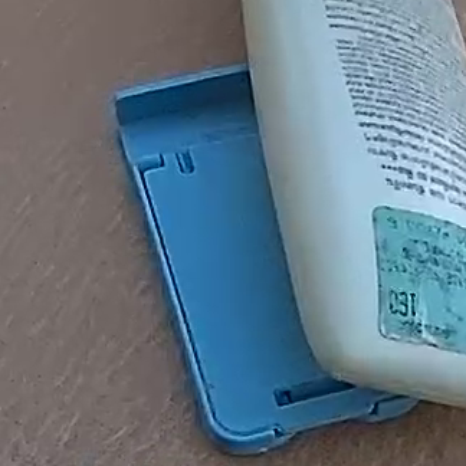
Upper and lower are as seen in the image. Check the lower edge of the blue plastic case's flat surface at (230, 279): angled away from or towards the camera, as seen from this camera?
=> towards
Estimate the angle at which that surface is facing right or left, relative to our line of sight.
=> left by 3°
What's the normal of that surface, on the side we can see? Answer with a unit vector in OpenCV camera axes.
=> x=-0.03, y=-0.61, z=-0.79
